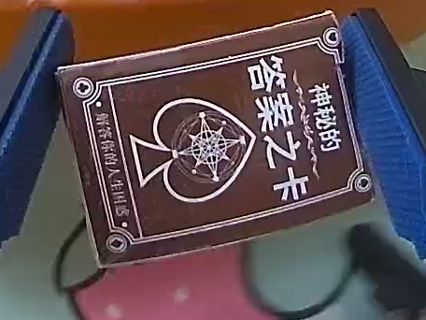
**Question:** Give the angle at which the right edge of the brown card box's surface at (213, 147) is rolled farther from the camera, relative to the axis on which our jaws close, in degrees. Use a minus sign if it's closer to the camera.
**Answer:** 9

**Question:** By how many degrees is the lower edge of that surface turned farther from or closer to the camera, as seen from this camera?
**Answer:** farther by 3°

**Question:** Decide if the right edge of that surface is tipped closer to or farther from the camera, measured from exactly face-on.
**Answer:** farther

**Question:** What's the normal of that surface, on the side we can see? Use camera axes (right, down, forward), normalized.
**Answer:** [0.18, 0.07, -0.98]

